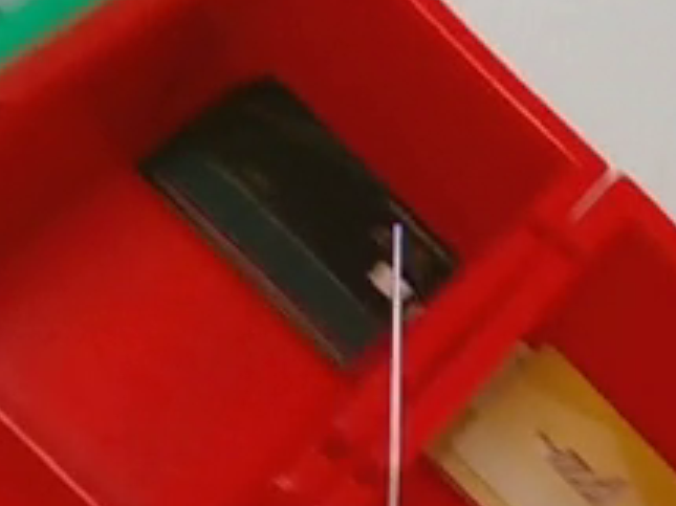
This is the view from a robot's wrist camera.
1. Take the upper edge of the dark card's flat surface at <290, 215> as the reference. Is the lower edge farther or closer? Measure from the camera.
Closer
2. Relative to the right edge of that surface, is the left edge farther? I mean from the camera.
No
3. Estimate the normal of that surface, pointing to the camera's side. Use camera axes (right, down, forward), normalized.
(0.32, -0.38, -0.87)
